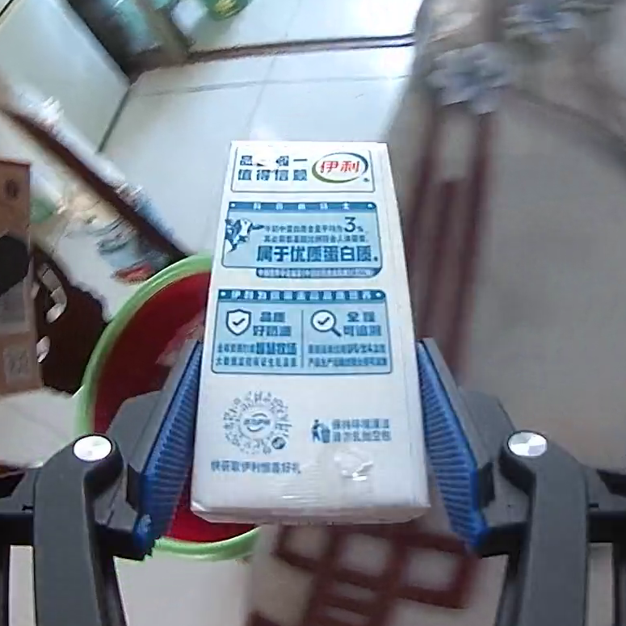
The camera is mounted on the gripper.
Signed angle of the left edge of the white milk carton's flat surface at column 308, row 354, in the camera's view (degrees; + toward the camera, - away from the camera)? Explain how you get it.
Normal (right, down, forward): (0.03, -0.44, -0.90)
Result: 1
